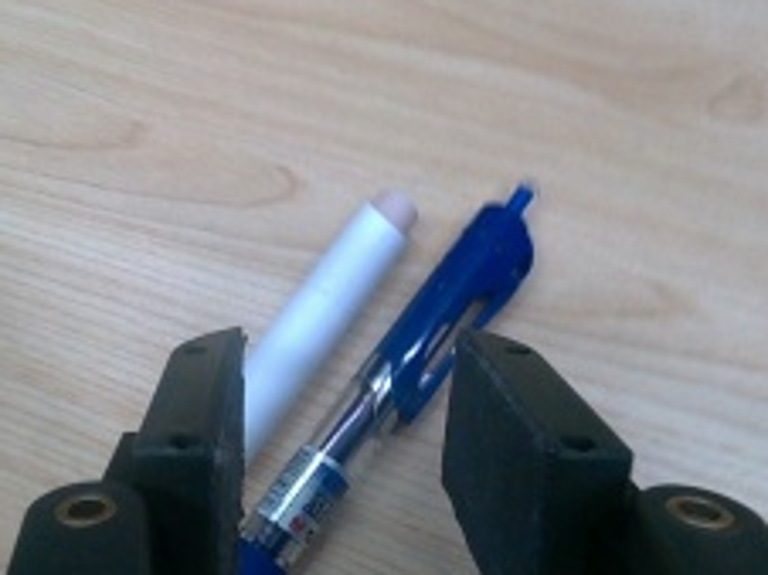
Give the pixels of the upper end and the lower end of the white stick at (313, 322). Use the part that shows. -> (401, 194) and (227, 446)
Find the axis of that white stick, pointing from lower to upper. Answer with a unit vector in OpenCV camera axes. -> (0.51, -0.77, 0.40)
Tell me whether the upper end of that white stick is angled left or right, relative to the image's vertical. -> right
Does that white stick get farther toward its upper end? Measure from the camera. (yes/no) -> yes
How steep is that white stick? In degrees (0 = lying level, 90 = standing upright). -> 3 deg
